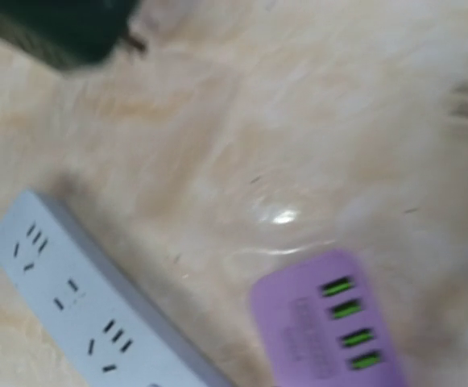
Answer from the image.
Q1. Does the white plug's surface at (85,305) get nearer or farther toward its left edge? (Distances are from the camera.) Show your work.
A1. Normal (right, down, forward): [-0.28, -0.22, -0.94]
Result: Farther

